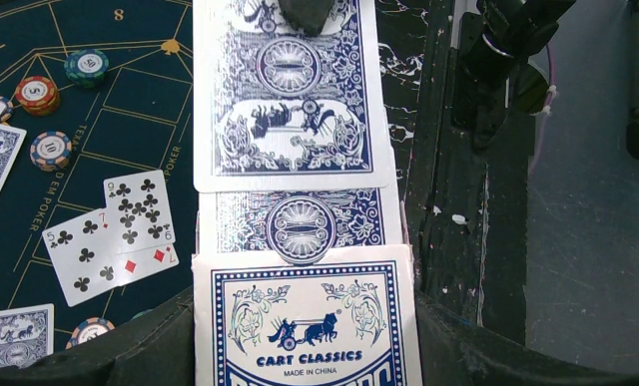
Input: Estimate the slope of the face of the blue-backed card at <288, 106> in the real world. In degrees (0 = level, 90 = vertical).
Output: 6°
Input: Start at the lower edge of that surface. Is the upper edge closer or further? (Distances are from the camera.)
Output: Further
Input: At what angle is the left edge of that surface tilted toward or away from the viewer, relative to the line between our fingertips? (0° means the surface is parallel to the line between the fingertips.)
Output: Toward by 3°
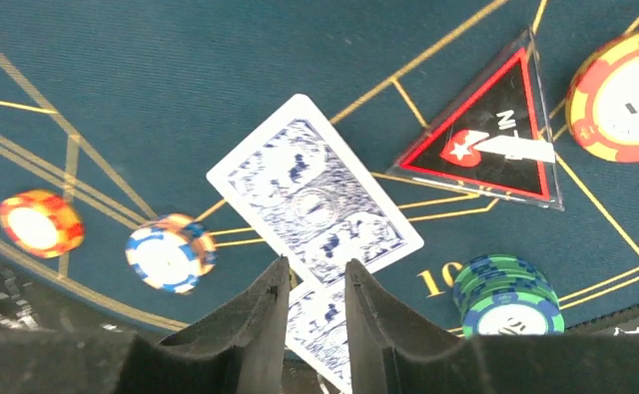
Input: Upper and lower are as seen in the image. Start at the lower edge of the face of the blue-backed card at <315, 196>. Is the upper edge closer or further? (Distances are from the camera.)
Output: Closer
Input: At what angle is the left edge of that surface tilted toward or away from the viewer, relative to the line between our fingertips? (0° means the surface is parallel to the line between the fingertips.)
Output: Away by 12°
